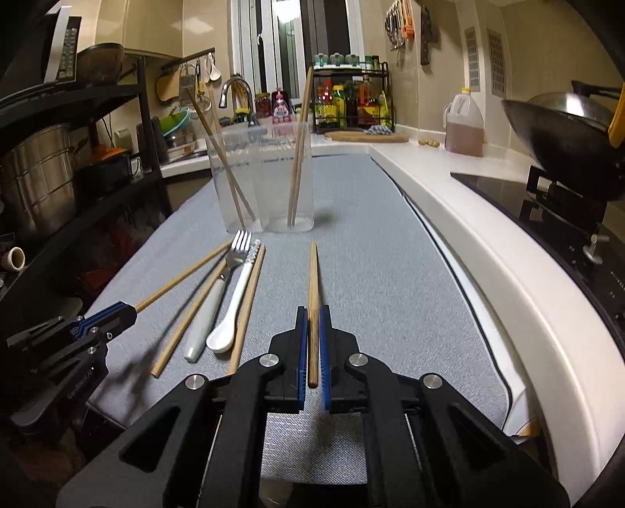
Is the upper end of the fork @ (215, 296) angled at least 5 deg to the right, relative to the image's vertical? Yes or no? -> Yes
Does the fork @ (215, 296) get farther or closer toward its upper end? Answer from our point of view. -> Farther
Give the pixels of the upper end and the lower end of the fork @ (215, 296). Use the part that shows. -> (247, 232) and (186, 361)
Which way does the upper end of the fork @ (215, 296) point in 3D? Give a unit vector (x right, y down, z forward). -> (0.02, -0.53, 0.85)
